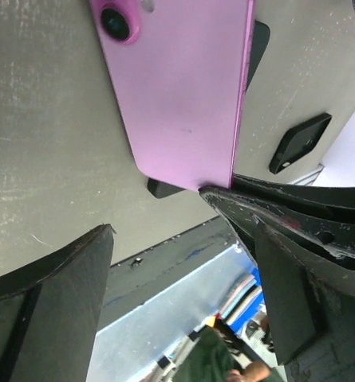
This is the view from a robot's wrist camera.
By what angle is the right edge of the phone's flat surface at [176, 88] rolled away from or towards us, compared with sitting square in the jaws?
22° towards us
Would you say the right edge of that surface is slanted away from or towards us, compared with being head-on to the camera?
towards us
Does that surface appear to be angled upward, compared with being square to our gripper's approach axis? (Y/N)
N
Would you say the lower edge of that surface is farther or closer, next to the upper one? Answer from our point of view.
farther
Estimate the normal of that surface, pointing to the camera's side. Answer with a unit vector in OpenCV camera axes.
(-0.38, 0.79, -0.48)
